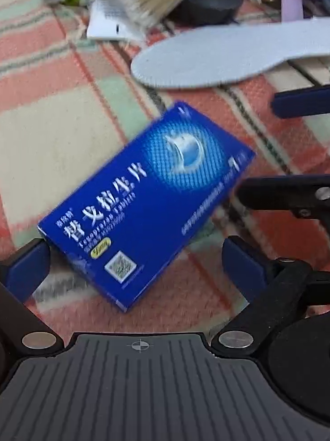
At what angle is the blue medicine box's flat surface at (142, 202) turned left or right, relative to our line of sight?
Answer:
6 deg right.
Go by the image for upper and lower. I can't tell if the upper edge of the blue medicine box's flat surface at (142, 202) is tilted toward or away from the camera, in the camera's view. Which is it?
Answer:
Away from the camera.
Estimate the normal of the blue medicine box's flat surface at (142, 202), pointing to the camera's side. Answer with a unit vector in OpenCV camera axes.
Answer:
x=0.16, y=-0.37, z=-0.92
